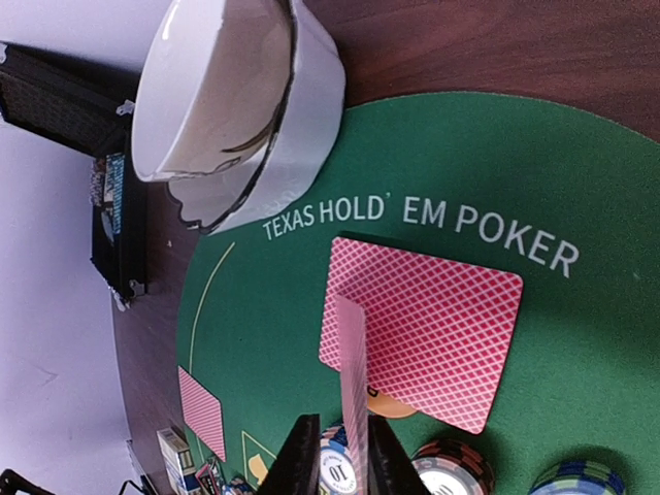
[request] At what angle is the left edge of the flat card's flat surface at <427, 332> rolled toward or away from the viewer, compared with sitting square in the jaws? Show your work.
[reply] Normal (right, down, forward): [-0.69, 0.00, -0.72]
Line between the fingertips: [1.00, -0.02, -0.03]
Result: Away by 42 degrees.
